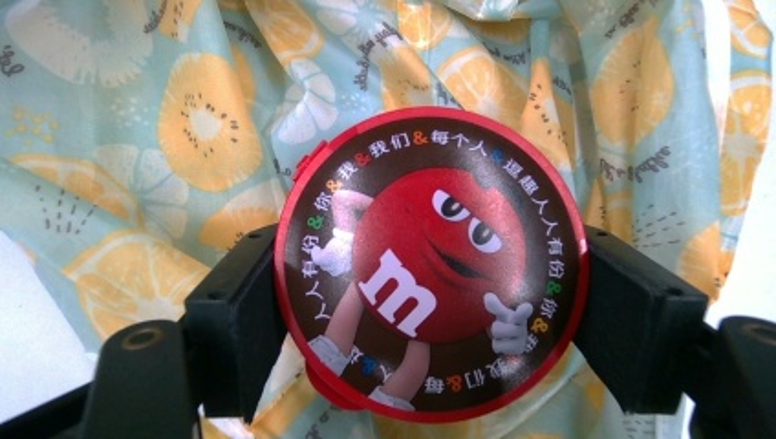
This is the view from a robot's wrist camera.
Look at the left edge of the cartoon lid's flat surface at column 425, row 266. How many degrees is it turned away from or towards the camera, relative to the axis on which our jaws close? 0 degrees
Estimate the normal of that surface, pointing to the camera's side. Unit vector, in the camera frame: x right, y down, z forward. x=0.02, y=0.01, z=-1.00
